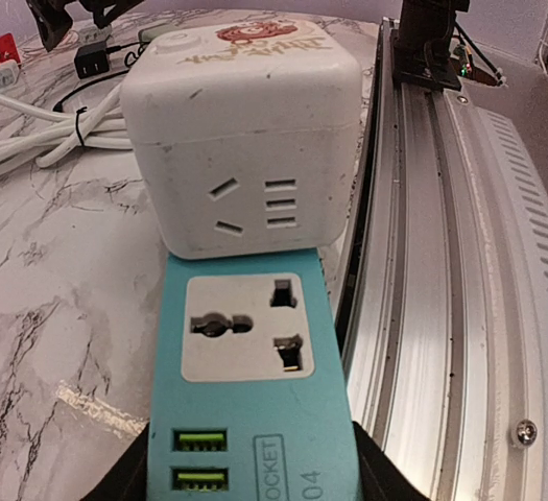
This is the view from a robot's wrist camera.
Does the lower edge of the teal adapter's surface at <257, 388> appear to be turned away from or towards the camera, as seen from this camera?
towards

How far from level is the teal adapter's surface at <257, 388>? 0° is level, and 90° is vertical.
3 degrees

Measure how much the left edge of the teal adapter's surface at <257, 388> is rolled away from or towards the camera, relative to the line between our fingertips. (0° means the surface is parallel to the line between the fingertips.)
1 degree away

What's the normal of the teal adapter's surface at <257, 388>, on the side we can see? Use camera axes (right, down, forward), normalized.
x=0.02, y=-0.68, z=-0.73

